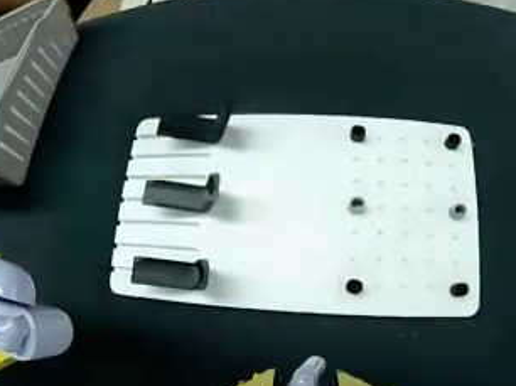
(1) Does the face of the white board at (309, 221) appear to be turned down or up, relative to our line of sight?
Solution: up
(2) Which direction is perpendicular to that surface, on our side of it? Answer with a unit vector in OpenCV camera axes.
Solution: x=-0.19, y=-0.31, z=-0.93
